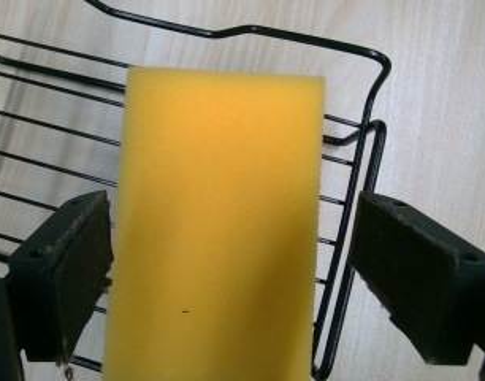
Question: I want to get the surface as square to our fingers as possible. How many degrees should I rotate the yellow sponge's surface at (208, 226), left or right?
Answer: Turn it 1° right.

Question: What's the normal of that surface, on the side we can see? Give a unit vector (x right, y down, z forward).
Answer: [0.10, -0.07, -0.99]

